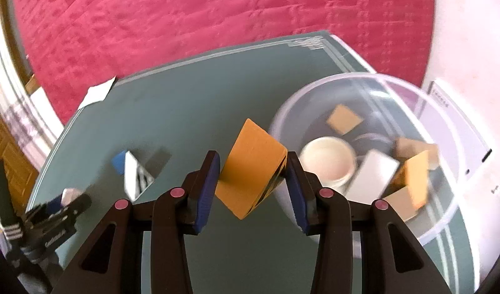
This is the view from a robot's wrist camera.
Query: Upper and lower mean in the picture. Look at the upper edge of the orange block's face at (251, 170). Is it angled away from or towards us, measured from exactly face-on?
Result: towards us
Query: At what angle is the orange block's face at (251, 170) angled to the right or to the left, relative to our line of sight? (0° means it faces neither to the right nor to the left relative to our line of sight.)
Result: 33 deg to the left
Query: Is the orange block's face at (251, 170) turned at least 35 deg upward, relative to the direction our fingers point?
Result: no
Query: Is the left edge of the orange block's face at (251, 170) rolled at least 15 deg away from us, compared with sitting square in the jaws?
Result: yes
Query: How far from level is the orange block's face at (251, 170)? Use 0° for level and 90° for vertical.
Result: 49 deg
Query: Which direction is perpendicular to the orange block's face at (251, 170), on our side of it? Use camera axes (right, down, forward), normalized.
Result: x=-0.53, y=0.16, z=-0.84
